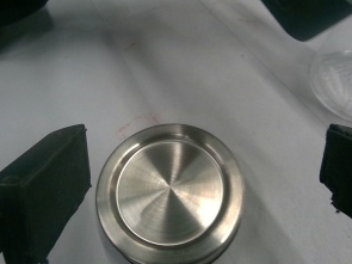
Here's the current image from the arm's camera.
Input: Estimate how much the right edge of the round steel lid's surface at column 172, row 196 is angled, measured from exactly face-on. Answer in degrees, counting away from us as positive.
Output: -6
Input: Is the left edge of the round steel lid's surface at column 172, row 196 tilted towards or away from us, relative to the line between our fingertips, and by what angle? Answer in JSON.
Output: {"direction": "away", "degrees": 4}
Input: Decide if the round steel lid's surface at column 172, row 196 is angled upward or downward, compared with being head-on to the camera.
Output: Up.
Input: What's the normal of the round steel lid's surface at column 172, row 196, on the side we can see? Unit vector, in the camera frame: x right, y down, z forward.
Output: (-0.08, -0.53, -0.84)
